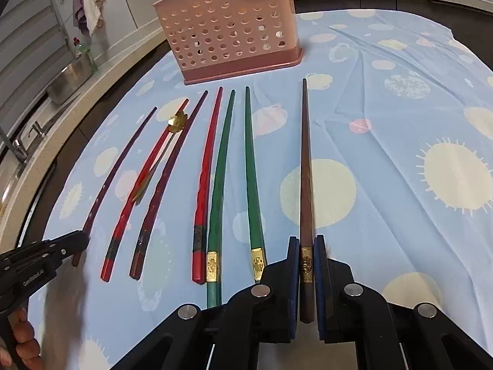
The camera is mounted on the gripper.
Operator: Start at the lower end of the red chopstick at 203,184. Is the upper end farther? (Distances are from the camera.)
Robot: yes
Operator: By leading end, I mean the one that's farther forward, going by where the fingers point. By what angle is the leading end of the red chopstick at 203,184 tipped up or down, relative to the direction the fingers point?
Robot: 37° up
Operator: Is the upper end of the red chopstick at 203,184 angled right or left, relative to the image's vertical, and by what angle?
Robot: 7° right
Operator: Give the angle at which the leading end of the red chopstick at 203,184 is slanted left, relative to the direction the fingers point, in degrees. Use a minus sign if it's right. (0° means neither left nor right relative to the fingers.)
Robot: 13
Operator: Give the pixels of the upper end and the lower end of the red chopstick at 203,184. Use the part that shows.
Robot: 221,87 and 198,283
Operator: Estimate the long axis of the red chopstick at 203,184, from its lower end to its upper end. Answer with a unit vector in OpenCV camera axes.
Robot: (-0.02, -0.77, 0.63)
